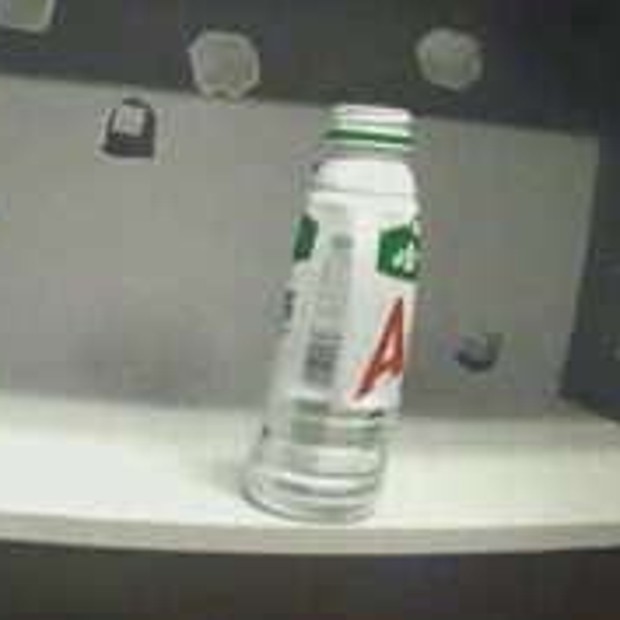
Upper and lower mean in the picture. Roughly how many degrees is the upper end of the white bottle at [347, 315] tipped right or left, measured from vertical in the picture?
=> right by 8°
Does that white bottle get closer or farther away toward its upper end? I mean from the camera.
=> closer
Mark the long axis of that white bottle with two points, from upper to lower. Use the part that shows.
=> [368, 106] and [312, 523]
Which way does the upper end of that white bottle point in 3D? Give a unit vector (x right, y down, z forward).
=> x=0.11, y=-0.99, z=-0.13
